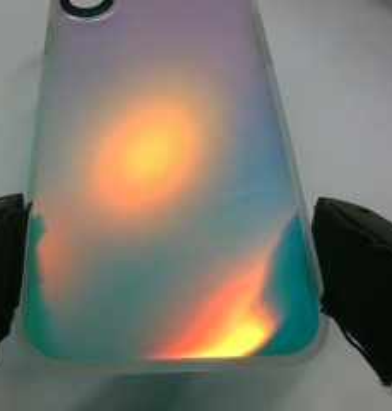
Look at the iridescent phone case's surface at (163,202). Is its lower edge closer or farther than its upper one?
closer

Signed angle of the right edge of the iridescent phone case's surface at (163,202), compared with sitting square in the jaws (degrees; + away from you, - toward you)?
-3

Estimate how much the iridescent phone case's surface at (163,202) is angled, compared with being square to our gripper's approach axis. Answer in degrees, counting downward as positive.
-39

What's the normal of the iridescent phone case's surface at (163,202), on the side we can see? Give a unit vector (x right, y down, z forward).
x=0.10, y=-0.37, z=-0.92

